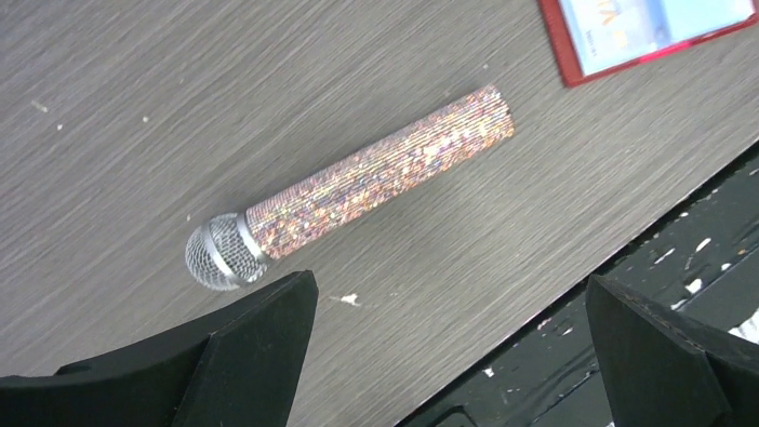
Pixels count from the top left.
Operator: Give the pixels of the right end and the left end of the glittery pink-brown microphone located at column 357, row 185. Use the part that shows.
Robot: column 507, row 105 and column 191, row 273
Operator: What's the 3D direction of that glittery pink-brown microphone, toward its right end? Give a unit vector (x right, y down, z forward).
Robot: [0.88, -0.48, -0.07]
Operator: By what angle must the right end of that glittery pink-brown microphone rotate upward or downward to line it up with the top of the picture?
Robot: turn it down by 28°
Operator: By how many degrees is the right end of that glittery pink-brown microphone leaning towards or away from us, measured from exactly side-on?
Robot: towards by 5°
